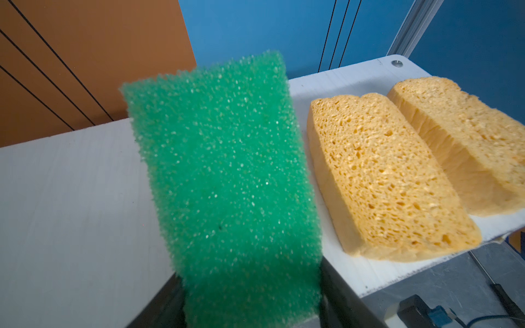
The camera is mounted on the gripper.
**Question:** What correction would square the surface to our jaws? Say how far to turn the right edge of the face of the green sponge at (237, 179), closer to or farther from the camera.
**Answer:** Turn it closer to the camera by 9°.

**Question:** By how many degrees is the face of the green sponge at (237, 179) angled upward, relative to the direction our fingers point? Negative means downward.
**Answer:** 29

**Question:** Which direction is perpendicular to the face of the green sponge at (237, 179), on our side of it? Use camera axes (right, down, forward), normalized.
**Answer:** (0.20, -0.02, -0.98)

